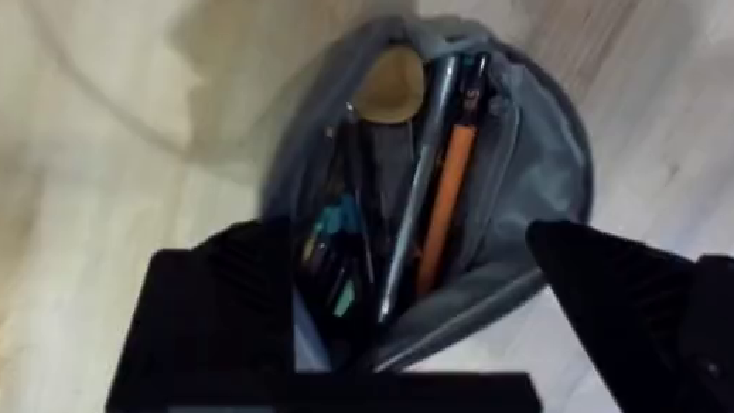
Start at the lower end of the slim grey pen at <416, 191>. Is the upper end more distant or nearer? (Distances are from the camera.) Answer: Nearer.
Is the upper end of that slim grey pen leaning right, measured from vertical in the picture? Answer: Yes.
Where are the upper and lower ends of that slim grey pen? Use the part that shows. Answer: <452, 55> and <382, 323>
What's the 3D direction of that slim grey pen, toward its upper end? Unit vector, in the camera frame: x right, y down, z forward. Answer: x=0.22, y=-0.93, z=-0.29
